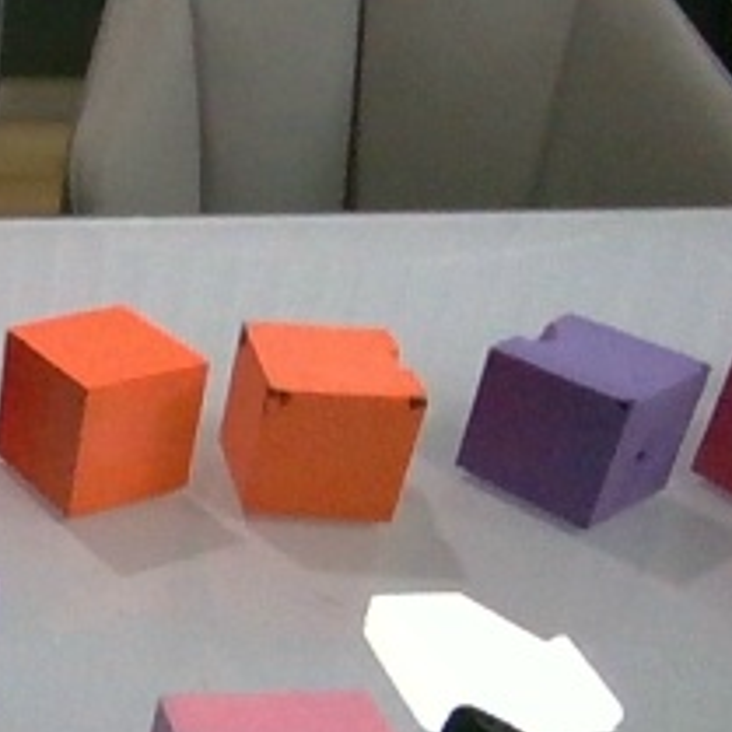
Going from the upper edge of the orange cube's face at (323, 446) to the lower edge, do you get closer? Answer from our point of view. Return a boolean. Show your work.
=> Normal (right, down, forward): [0.22, 0.48, -0.85]
Result: false
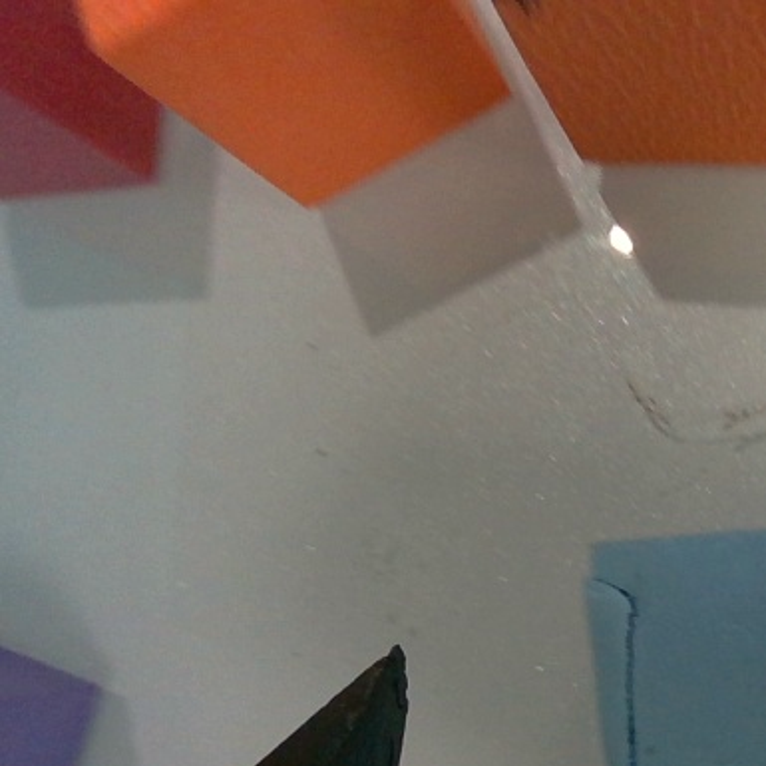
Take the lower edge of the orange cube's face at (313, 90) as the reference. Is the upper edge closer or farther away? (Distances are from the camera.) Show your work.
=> Normal (right, down, forward): [0.30, 0.87, -0.39]
Result: closer
